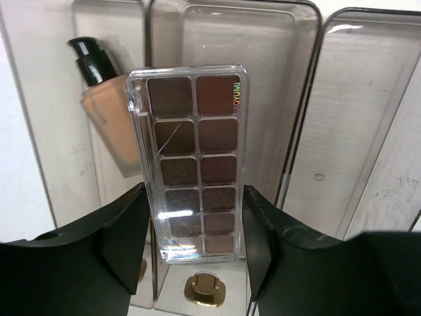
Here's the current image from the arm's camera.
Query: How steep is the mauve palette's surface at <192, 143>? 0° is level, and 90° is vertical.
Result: 13°
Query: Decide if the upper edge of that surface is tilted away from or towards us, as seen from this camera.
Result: towards
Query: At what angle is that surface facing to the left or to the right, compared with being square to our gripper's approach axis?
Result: right by 3°
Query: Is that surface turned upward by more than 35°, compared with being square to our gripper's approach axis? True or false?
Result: false
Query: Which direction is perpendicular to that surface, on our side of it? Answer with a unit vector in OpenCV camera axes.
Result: x=0.05, y=0.55, z=-0.83
